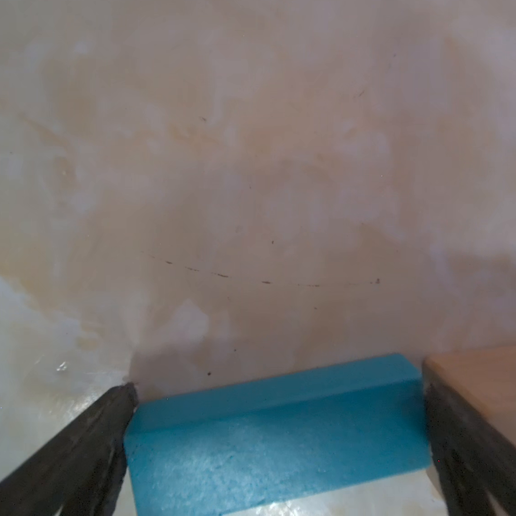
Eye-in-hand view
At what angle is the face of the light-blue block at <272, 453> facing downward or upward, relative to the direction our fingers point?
25° up
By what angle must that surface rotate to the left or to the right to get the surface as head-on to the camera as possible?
turn it 6° left
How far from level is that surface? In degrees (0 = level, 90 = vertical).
3°
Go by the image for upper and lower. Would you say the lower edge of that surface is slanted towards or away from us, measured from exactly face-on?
away
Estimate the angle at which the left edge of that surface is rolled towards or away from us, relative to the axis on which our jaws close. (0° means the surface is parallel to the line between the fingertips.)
5° towards
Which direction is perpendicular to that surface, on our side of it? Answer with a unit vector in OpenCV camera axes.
x=0.04, y=0.11, z=-0.99
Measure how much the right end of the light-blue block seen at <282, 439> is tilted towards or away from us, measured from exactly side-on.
2° away
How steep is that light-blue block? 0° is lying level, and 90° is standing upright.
1°
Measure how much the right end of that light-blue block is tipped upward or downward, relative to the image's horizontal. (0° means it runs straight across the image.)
12° up
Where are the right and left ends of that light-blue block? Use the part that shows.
<432, 407> and <121, 474>
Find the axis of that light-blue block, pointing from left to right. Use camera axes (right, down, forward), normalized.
x=0.99, y=-0.15, z=0.03
